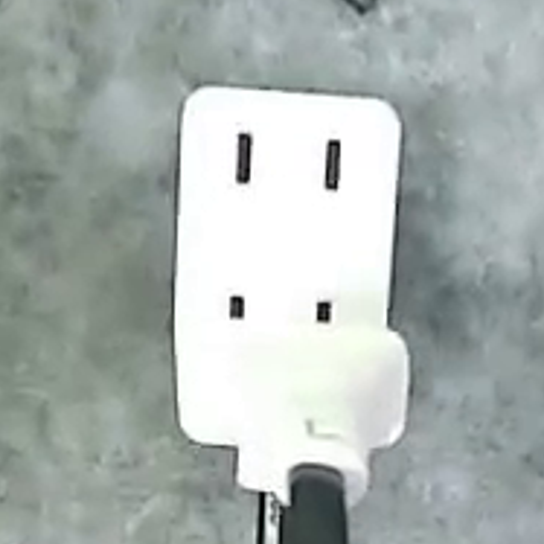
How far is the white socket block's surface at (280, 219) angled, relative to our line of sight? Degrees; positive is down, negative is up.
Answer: 0
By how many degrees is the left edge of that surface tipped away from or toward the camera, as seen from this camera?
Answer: away from the camera by 3 deg
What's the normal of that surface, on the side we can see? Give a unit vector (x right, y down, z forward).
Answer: x=-0.07, y=0.03, z=-1.00
